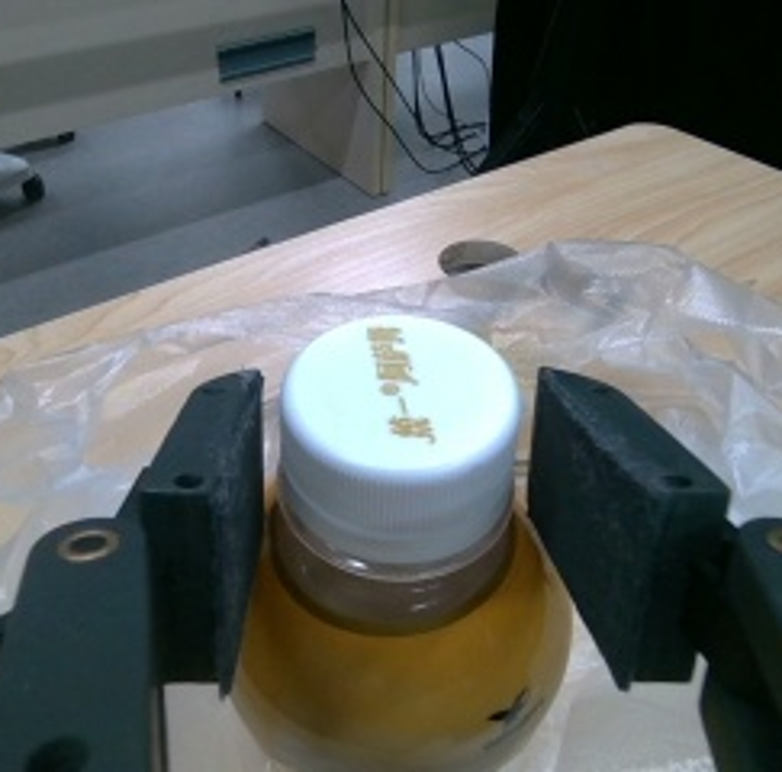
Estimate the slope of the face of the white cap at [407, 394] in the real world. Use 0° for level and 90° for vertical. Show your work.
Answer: Normal (right, down, forward): [0.09, -0.69, -0.72]
Up: [0.04, -0.74, -0.68]
Result: 5°
